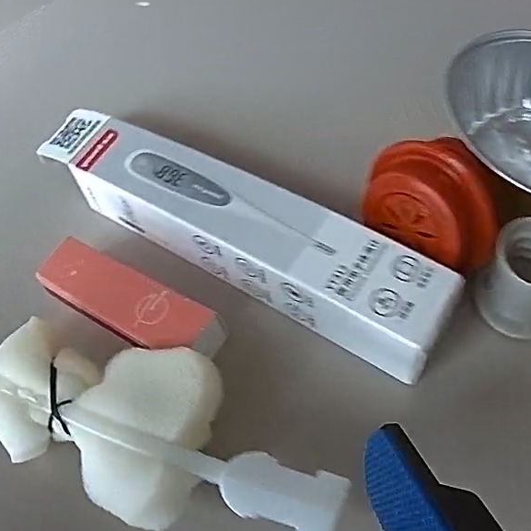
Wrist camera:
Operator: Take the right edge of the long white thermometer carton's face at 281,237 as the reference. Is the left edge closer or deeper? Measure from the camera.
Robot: deeper
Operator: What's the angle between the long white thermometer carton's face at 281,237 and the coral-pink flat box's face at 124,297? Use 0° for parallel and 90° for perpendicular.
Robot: 0°
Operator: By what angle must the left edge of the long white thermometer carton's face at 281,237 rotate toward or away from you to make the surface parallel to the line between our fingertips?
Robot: turn it toward me by 17°
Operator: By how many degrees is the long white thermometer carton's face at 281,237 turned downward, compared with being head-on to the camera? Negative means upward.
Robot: -33
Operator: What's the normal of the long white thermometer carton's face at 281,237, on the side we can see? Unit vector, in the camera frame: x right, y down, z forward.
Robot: [-0.16, -0.49, -0.86]
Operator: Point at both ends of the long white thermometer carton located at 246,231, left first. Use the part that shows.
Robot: 45,133 and 442,337
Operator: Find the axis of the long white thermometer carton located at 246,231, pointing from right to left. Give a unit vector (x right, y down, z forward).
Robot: [-0.81, -0.44, 0.40]
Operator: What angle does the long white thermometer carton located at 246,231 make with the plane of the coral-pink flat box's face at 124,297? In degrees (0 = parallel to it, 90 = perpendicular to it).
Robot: 0°
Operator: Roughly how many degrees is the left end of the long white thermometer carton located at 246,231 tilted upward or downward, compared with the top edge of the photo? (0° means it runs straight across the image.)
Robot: up by 27°
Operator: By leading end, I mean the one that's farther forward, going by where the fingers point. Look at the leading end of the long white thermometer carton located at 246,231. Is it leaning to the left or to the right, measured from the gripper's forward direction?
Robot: left
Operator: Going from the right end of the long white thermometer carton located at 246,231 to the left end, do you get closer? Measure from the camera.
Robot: no
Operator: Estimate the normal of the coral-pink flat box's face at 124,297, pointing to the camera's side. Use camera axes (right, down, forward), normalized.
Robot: [-0.15, -0.49, -0.86]
